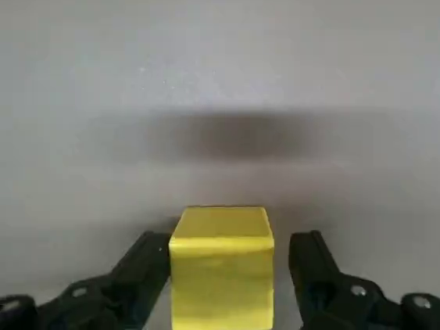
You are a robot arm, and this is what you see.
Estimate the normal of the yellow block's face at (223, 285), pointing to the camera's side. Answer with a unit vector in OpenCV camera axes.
(-0.05, 0.17, -0.98)
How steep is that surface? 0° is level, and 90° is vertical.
0°
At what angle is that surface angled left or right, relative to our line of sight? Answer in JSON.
{"direction": "left", "degrees": 2}
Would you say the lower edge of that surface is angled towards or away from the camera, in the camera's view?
away
